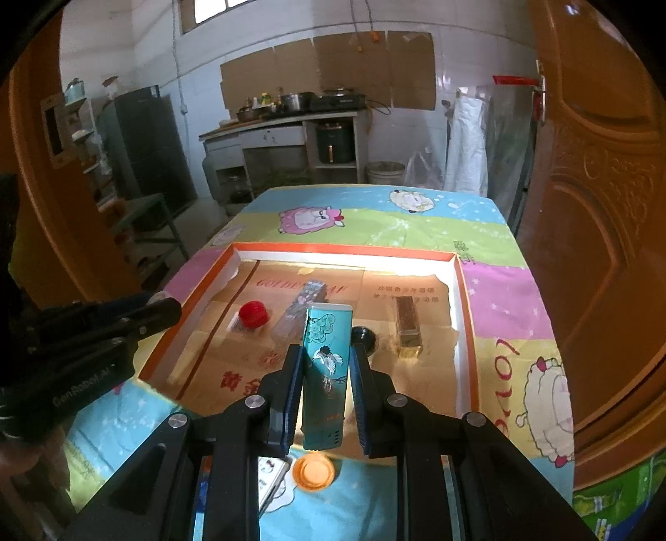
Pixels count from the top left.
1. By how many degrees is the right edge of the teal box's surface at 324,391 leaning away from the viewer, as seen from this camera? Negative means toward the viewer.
7
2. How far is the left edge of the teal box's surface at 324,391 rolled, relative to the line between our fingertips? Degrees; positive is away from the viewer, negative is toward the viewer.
-8
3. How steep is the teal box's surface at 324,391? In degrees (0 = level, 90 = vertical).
33 degrees
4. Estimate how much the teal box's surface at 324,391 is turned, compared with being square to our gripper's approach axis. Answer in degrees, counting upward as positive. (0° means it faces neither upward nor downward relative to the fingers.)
32
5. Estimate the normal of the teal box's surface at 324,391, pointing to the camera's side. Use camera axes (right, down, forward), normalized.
[0.16, -0.35, -0.92]
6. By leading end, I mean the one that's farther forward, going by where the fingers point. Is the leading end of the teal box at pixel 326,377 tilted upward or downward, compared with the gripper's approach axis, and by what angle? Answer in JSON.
{"direction": "up", "degrees": 57}
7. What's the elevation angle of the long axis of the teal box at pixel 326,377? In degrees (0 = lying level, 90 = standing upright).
29 degrees
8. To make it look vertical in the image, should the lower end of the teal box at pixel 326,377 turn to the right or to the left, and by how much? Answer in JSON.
{"turn": "right", "degrees": 4}
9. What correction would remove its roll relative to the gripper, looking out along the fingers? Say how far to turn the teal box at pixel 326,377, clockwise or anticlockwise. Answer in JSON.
{"turn": "anticlockwise", "degrees": 5}
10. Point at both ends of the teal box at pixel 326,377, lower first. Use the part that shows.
320,450 and 331,303
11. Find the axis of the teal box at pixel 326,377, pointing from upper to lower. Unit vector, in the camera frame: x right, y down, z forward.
[-0.06, 0.93, -0.37]
